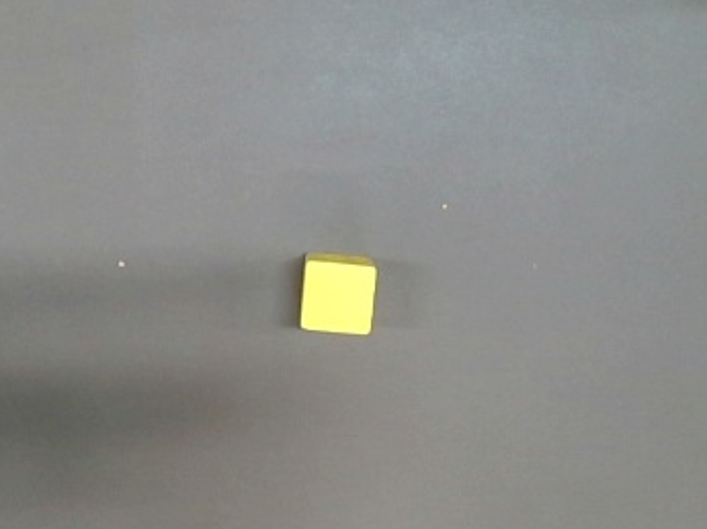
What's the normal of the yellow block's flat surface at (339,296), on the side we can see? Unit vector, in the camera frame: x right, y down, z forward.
(0.03, 0.12, -0.99)

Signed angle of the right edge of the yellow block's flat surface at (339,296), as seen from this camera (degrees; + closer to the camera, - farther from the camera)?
-1

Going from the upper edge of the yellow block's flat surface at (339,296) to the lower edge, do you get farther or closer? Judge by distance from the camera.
Farther

